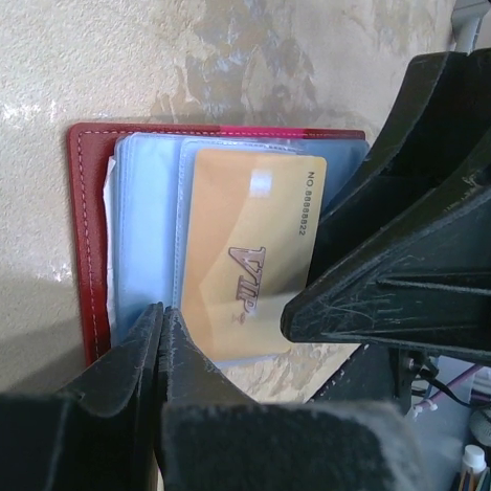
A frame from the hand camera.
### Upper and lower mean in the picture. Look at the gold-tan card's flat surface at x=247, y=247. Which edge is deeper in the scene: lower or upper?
lower

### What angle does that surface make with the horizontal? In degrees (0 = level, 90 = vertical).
29 deg

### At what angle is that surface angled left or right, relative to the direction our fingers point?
17 deg right

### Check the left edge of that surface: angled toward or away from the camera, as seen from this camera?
toward

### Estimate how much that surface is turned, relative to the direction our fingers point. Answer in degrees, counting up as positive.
31

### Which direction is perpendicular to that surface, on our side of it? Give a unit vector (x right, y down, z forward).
(0.40, 0.29, -0.87)

